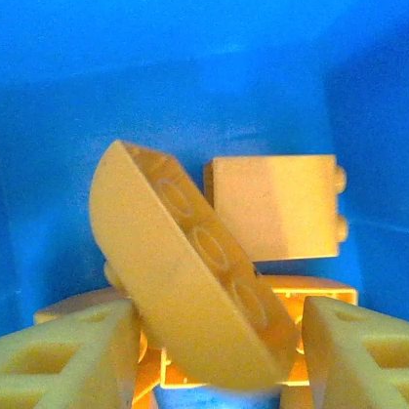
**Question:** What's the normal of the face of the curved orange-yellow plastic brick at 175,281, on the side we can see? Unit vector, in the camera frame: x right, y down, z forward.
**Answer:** [-0.45, 0.16, -0.88]

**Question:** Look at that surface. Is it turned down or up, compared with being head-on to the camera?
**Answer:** down

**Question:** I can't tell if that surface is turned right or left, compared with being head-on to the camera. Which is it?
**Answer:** left

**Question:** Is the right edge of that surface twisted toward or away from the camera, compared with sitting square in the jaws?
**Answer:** toward the camera

